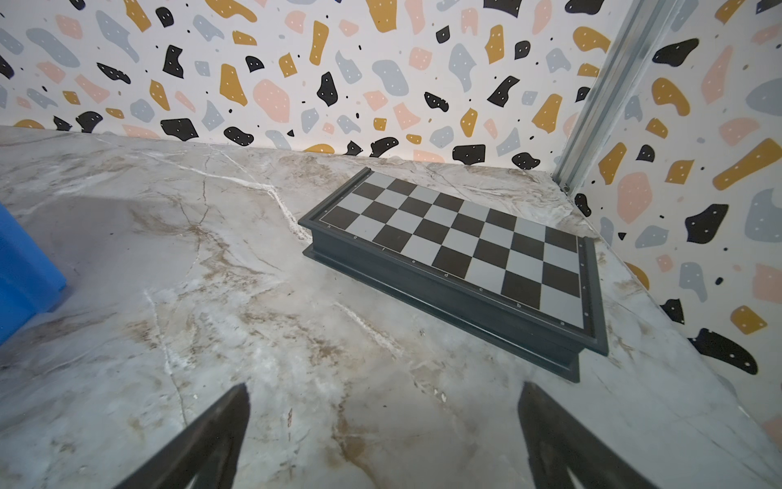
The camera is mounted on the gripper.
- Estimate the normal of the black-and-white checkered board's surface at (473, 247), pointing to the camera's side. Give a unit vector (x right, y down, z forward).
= x=0.08, y=-0.76, z=-0.65
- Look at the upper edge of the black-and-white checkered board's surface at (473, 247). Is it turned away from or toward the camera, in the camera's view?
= Away
